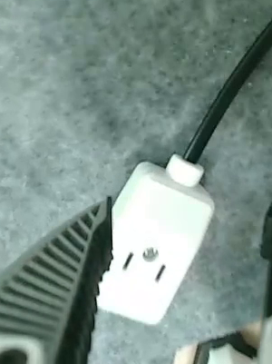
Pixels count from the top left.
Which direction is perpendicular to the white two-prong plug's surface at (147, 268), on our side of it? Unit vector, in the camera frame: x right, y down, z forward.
(0.01, 0.42, -0.91)

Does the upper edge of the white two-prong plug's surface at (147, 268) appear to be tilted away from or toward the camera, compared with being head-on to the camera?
toward

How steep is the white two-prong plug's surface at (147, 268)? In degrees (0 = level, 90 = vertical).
2 deg

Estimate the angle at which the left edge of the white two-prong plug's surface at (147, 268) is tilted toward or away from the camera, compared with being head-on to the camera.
toward by 3 deg

